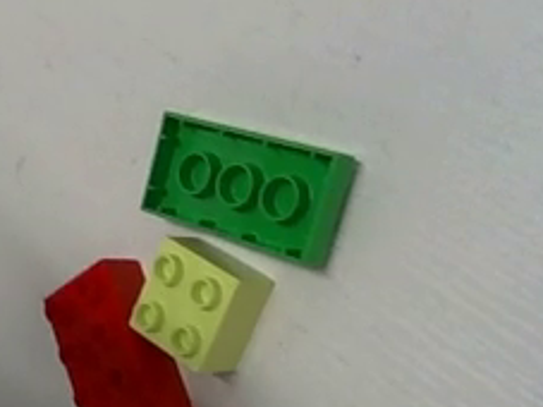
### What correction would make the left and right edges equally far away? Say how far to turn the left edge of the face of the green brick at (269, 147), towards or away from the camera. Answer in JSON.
{"turn": "towards", "degrees": 37}

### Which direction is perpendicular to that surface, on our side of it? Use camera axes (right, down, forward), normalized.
x=-0.59, y=-0.03, z=-0.80

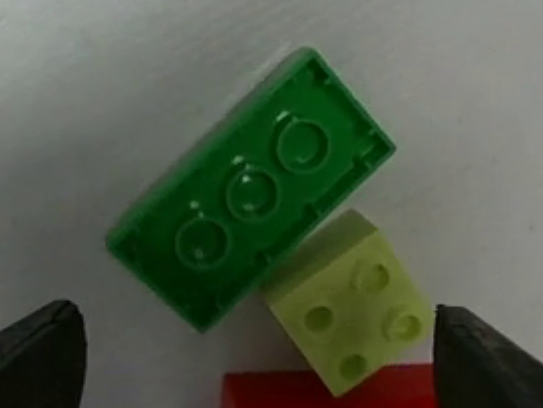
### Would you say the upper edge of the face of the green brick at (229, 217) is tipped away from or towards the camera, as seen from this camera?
Towards.

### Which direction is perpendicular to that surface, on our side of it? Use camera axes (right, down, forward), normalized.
x=0.29, y=0.23, z=-0.93

